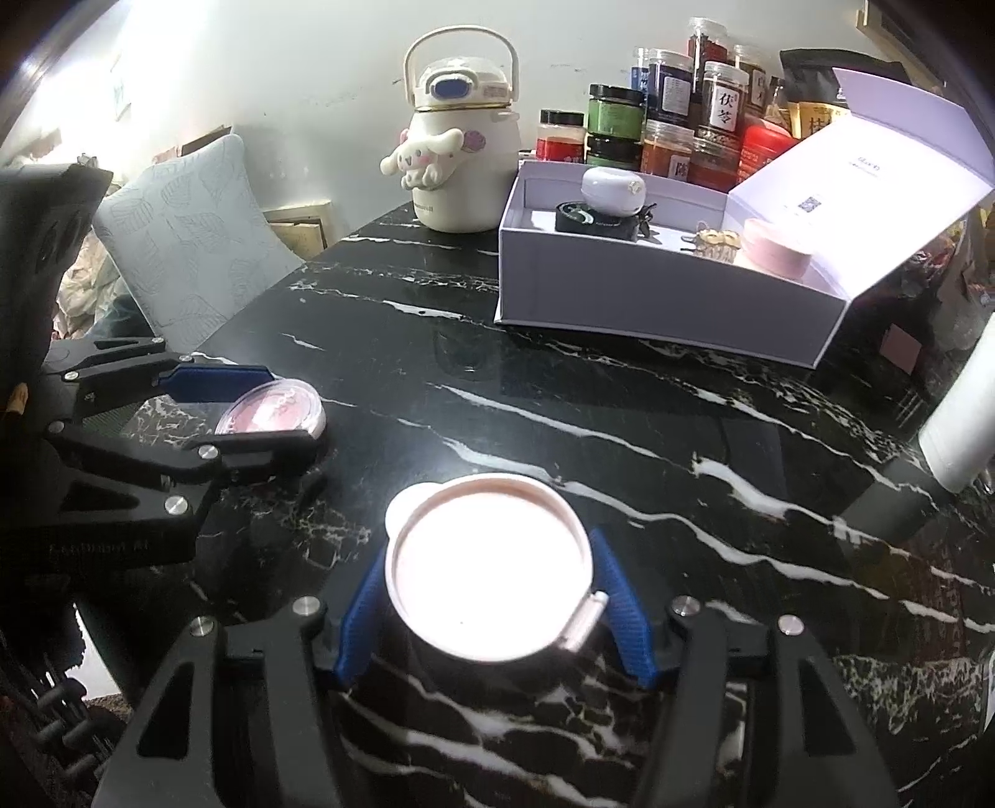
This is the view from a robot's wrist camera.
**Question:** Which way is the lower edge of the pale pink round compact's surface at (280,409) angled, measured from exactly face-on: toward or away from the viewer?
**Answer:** toward

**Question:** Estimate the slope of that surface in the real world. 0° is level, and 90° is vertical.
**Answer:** 4 degrees

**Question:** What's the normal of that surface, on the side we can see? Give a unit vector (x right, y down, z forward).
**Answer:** x=0.00, y=-0.64, z=-0.77

